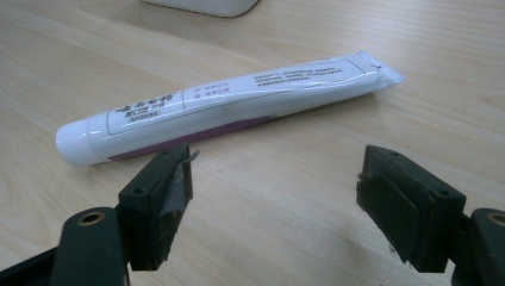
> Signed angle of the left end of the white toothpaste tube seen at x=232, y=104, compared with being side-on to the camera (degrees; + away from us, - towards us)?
0
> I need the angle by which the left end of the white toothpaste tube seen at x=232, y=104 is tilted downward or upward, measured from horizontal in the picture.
15 degrees down
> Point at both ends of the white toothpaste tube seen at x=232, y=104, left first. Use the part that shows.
x=58, y=150 and x=400, y=61
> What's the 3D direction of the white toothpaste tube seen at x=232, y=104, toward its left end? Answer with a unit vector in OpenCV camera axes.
x=-0.97, y=0.26, z=-0.03
